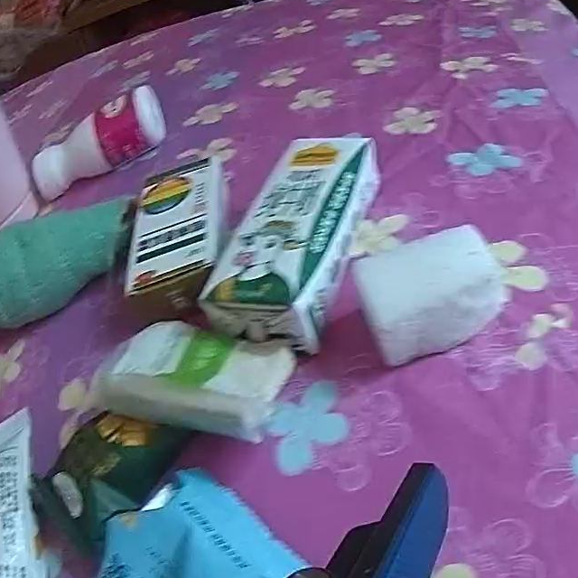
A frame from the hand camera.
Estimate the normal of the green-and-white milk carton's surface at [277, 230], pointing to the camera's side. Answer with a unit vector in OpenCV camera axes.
x=-0.30, y=-0.68, z=-0.67
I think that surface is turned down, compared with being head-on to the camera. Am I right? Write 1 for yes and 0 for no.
0
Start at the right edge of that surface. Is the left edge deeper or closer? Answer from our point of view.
Deeper
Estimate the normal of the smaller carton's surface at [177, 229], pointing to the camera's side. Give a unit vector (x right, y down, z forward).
x=-0.24, y=-0.69, z=-0.68
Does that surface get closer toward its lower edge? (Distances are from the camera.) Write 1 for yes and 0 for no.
1
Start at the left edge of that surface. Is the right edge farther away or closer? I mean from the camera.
Closer
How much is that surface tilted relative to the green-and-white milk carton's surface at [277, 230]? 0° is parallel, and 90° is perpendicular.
3°
